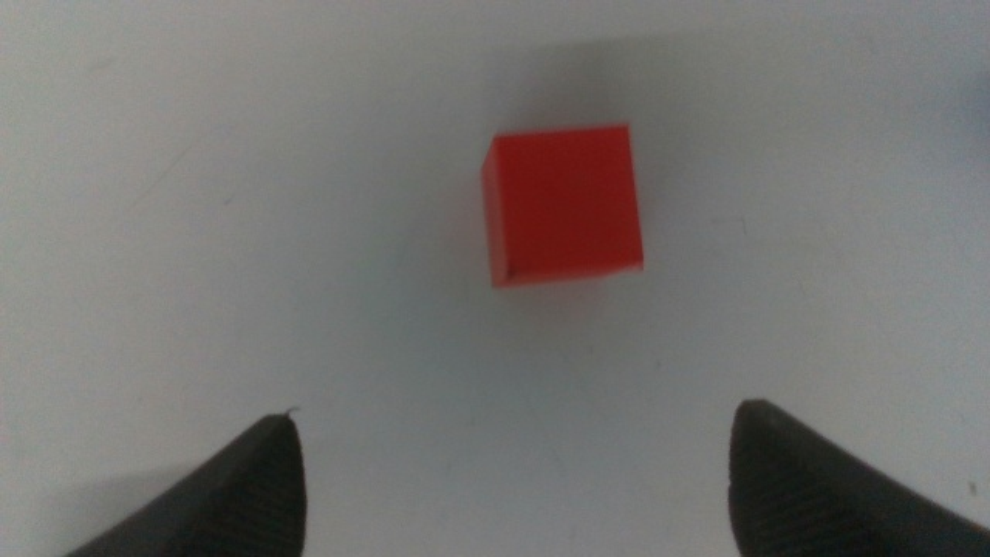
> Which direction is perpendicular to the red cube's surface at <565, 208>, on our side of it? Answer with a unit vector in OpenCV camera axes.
x=0.12, y=-0.02, z=-0.99
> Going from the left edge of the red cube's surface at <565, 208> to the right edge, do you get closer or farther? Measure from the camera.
farther
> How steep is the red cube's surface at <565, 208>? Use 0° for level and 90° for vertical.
4 degrees
